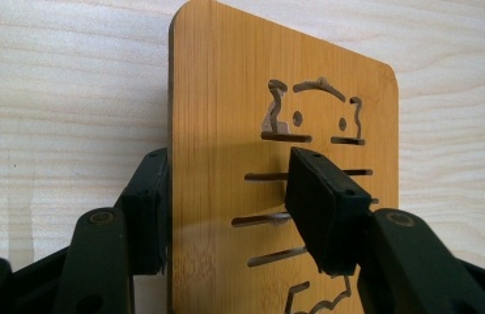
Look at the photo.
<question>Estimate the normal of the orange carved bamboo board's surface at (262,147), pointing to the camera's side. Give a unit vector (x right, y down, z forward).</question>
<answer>x=0.57, y=-0.01, z=-0.82</answer>
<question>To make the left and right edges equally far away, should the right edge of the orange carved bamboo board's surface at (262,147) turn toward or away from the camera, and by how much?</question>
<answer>turn it toward the camera by 39 deg</answer>
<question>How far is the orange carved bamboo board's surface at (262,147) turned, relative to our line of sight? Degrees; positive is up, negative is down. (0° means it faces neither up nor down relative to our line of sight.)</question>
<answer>3</answer>
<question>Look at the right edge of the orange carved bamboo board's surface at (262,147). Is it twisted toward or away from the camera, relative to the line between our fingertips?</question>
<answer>away</answer>
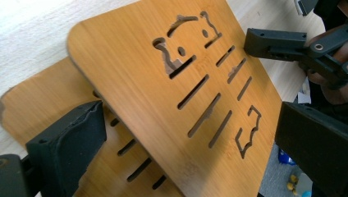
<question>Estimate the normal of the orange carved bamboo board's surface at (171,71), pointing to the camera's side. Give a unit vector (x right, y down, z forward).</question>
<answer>x=0.58, y=-0.21, z=-0.79</answer>
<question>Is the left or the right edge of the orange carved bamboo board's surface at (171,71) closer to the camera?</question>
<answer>left</answer>
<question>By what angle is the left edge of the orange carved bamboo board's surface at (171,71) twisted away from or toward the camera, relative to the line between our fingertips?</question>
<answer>toward by 35 deg</answer>
